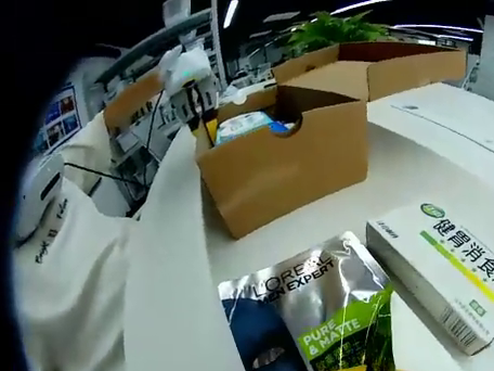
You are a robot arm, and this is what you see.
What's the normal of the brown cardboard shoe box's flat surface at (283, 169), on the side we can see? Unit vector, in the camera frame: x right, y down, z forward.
(0.21, 0.42, -0.88)
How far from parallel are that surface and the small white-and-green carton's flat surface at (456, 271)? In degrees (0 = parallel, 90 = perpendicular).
90°
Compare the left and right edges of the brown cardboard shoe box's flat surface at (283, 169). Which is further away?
right
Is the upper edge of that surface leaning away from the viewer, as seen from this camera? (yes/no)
no
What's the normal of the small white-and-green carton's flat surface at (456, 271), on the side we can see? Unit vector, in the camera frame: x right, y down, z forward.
(-0.35, -0.82, -0.46)
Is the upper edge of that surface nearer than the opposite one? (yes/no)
no
